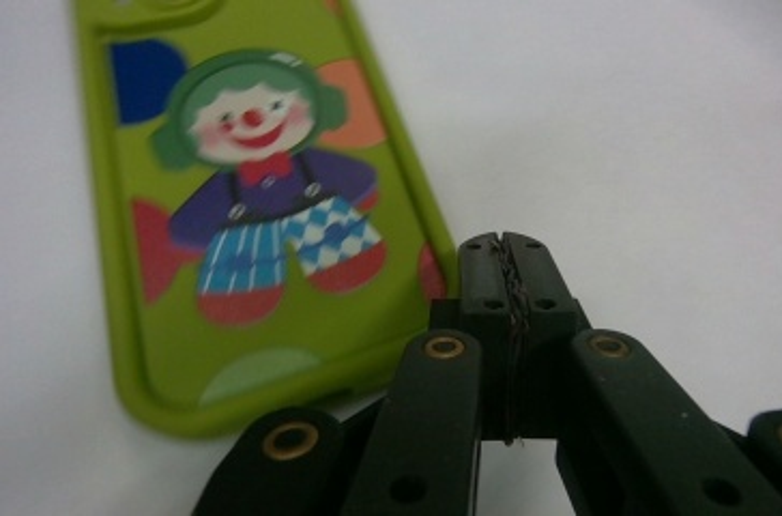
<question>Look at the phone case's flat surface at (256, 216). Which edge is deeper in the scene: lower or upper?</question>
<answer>upper</answer>
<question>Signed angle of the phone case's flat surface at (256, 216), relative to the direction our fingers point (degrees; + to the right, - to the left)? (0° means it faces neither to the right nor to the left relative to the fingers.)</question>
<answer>7</answer>
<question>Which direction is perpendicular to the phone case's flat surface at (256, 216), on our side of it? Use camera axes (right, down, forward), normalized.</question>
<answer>[-0.03, -0.36, -0.93]</answer>
